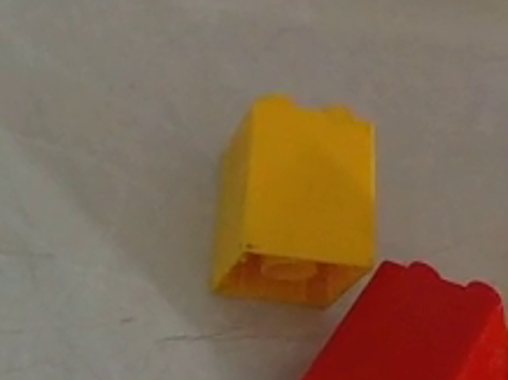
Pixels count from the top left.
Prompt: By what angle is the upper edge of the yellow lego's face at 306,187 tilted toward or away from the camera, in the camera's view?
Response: 24 deg away.

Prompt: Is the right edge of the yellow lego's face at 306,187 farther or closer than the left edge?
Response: Farther.

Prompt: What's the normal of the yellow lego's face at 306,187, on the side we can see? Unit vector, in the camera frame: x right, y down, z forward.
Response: x=0.26, y=-0.39, z=-0.88

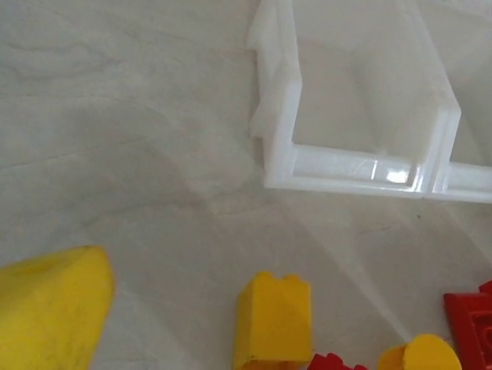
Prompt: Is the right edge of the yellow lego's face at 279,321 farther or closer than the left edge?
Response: Farther.

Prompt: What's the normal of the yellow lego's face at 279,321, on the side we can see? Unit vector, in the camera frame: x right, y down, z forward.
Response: x=0.27, y=-0.48, z=-0.84

